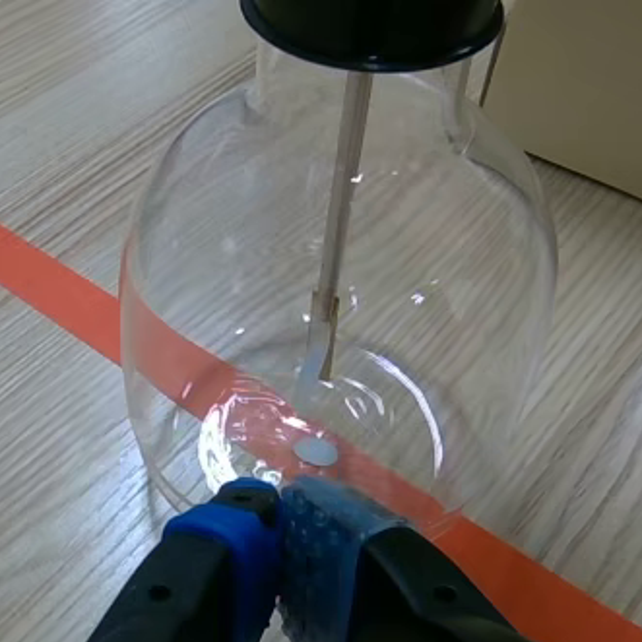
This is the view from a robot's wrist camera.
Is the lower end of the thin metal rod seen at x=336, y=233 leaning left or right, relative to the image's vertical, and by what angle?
9° left

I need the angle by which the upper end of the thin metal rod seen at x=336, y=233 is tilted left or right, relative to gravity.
2° right

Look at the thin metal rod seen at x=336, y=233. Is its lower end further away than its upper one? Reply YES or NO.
YES

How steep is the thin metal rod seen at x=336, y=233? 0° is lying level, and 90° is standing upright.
67°

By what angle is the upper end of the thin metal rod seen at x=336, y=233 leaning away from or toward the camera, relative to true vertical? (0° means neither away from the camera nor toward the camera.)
23° away

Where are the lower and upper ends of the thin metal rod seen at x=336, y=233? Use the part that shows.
x=313, y=378 and x=361, y=72

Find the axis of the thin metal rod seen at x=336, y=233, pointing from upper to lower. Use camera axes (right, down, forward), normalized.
(-0.13, 0.92, 0.38)

